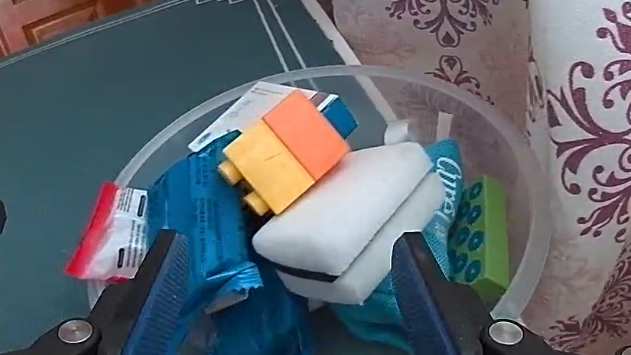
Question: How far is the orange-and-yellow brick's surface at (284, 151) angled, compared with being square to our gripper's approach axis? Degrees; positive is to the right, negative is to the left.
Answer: 8

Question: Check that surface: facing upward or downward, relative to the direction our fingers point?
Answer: Up

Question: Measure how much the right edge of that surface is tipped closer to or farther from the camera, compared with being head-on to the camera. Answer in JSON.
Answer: {"direction": "farther", "degrees": 7}

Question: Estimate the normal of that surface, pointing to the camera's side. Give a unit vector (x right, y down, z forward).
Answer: x=0.19, y=-0.07, z=-0.98

